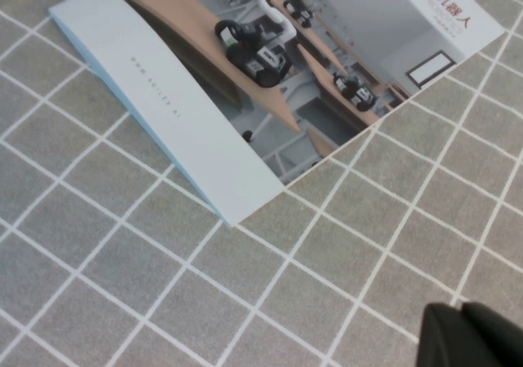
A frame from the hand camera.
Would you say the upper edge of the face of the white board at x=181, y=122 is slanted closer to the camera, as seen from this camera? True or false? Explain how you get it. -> Normal (right, down, forward): [0.12, -0.41, -0.90]
Result: False.
